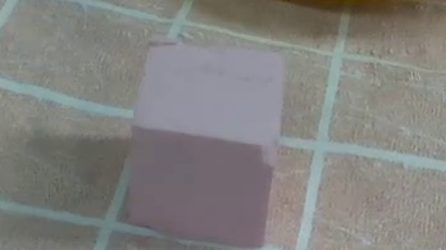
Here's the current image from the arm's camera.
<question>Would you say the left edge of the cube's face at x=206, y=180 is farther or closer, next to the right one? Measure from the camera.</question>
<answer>farther</answer>
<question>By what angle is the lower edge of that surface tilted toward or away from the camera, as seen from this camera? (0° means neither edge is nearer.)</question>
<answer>44 degrees away from the camera</answer>
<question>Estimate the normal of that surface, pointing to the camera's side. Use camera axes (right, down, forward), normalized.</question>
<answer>[-0.17, 0.65, -0.74]</answer>
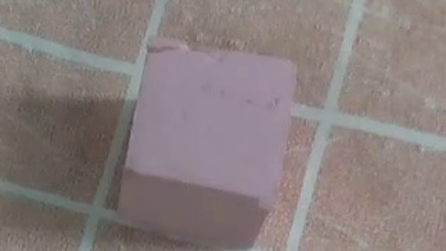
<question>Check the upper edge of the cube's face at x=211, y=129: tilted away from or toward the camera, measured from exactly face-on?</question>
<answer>away from the camera</answer>
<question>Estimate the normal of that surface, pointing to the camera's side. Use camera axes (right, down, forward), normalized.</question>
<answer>[0.11, -0.40, -0.91]</answer>
